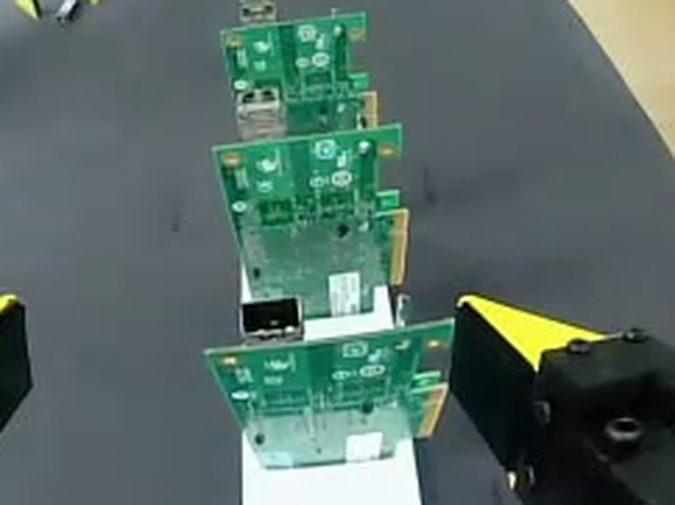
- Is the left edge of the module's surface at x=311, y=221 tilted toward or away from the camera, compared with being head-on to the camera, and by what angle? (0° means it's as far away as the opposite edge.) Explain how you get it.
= Normal (right, down, forward): (0.10, 0.80, -0.60)
Result: Toward by 6 degrees.
